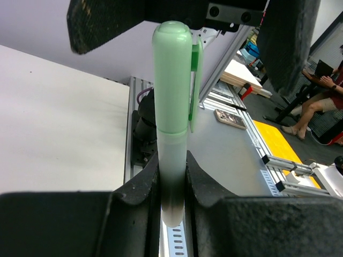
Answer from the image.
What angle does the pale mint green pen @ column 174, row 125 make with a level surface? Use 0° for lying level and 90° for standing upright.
65°

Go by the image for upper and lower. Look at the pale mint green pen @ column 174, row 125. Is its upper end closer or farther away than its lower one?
closer

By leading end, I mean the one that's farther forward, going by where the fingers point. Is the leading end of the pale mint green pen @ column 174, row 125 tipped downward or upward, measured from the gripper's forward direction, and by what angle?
73° up

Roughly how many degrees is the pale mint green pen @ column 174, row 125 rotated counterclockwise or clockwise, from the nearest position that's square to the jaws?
2° CW

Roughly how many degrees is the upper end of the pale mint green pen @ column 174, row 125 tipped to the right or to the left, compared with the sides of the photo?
2° right

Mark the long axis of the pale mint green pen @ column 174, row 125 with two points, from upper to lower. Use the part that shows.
column 177, row 21 and column 171, row 226

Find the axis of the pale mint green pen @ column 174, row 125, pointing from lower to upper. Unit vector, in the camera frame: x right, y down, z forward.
(0.02, -0.84, -0.54)

